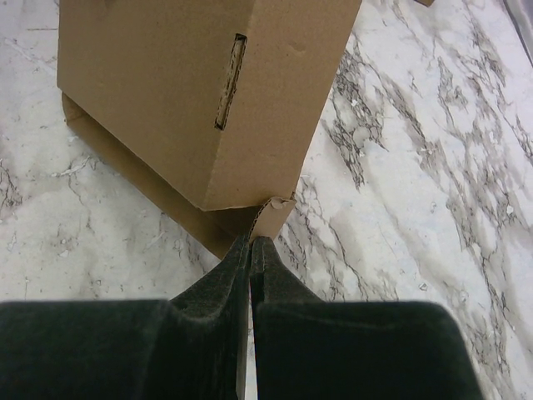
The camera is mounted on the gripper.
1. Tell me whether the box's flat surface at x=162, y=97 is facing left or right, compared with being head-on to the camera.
left
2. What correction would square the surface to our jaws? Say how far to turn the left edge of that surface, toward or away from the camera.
turn it toward the camera by 40°
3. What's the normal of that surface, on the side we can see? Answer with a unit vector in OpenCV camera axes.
[-0.63, 0.11, -0.77]
